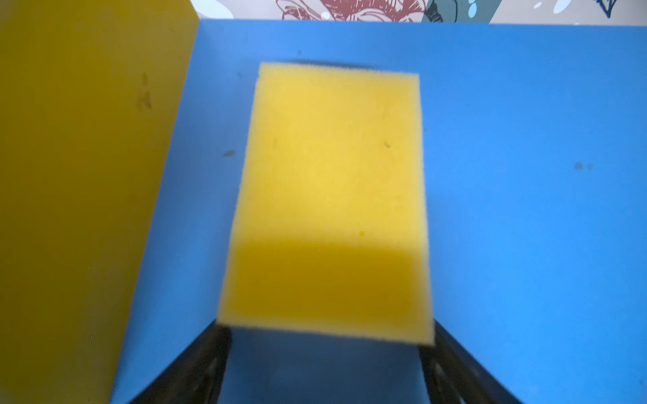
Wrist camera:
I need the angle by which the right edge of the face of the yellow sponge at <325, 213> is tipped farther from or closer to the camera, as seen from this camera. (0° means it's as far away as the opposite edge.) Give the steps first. Normal (right, down, forward): x=0.00, y=-0.26, z=-0.96
Result: Farther from the camera by 1°.
